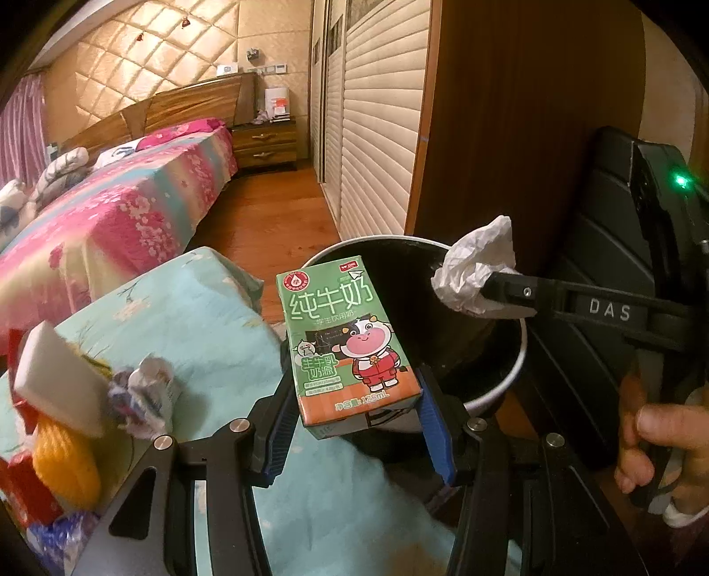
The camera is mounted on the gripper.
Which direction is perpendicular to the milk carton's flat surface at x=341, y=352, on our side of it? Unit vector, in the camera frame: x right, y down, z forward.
[-0.09, -0.67, -0.74]
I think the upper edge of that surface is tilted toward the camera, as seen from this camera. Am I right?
No
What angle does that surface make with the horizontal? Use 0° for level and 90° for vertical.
9°
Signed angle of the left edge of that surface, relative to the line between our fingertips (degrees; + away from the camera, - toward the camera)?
5
